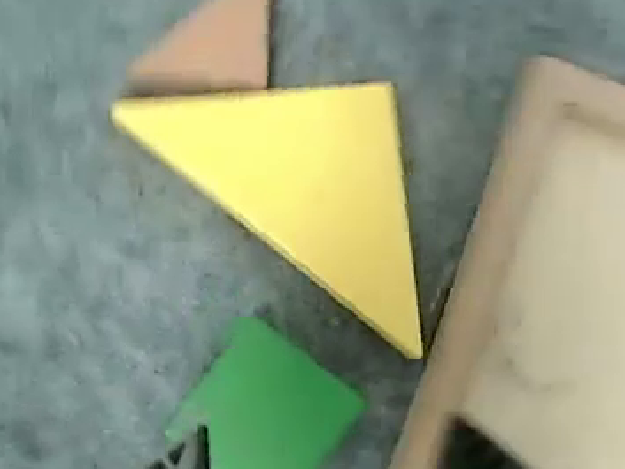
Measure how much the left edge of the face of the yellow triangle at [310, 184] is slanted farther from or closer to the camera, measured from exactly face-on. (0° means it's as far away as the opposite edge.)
4 deg closer to the camera.
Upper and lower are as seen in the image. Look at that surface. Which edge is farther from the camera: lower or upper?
The upper edge.
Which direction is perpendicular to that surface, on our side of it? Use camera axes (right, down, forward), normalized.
x=0.08, y=-0.16, z=-0.98
